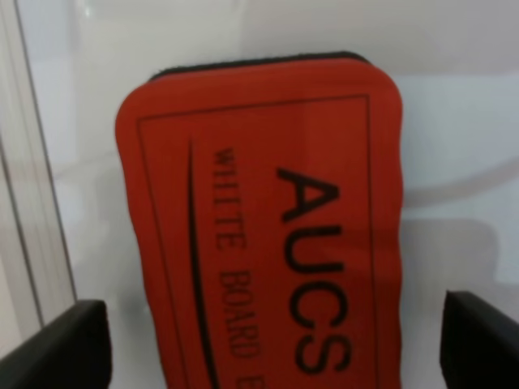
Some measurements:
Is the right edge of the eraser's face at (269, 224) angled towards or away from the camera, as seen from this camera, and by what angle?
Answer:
1 deg towards
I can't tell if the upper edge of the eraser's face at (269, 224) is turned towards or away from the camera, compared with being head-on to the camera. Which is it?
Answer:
towards
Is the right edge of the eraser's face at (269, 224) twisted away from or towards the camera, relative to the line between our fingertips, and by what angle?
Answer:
3 deg towards
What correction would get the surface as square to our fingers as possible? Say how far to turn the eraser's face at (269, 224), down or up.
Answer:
turn it 4 deg down
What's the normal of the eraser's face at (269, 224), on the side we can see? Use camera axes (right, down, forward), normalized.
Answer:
x=-0.03, y=0.32, z=-0.95
